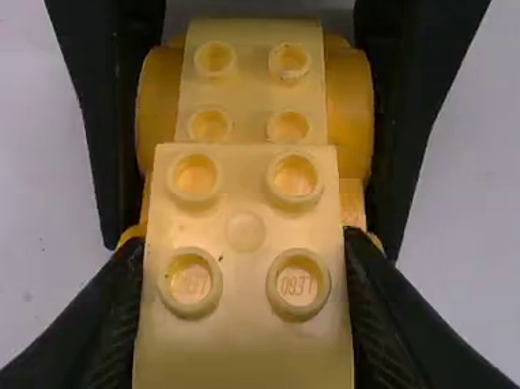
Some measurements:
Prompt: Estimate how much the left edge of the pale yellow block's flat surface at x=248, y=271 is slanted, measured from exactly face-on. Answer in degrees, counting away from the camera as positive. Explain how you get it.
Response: Normal (right, down, forward): x=0.00, y=-0.29, z=-0.96
Result: 1

